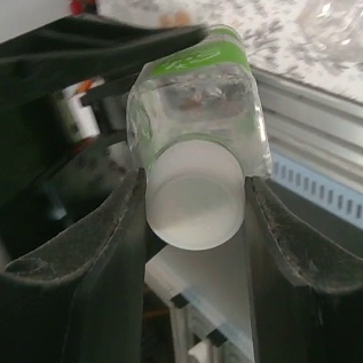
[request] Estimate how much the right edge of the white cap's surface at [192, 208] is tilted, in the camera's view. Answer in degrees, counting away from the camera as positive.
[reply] 0
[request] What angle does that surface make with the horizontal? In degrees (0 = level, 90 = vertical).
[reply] 53°
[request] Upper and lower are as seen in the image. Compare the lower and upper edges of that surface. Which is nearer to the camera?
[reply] the upper edge
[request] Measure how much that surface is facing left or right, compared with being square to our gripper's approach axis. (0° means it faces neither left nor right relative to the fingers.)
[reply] right by 2°
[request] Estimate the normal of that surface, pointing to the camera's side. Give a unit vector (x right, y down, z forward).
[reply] [-0.02, 0.45, -0.89]
